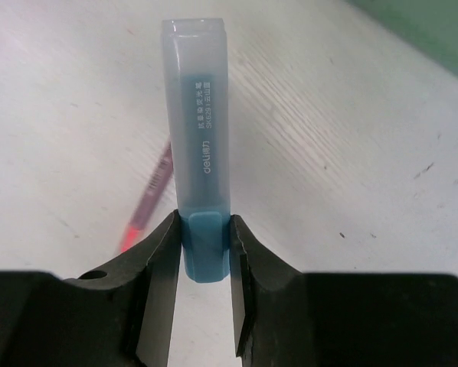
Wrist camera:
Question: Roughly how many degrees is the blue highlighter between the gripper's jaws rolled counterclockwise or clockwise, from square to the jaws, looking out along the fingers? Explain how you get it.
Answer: Ends: upper (194, 18); lower (207, 283)
Axis, lower to upper (right, down, forward): x=-0.01, y=-0.94, z=-0.34
Fingers: x=-0.01, y=-0.77, z=0.64
Result: 2 deg CCW.

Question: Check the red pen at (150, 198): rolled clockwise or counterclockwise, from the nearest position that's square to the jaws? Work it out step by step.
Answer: Ends: upper (176, 144); lower (123, 254)
Axis, lower to upper (right, down, forward): x=0.47, y=-0.85, z=-0.22
Fingers: x=-0.01, y=-0.77, z=0.64
Result: CW.

